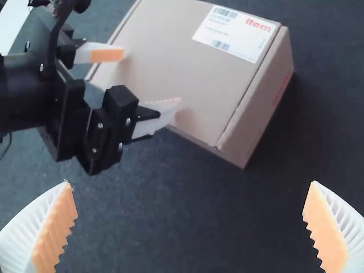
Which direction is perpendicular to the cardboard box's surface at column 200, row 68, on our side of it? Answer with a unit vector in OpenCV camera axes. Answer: x=-0.37, y=-0.25, z=-0.89
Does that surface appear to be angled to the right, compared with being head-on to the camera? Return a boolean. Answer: False
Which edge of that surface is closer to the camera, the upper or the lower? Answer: The lower edge.
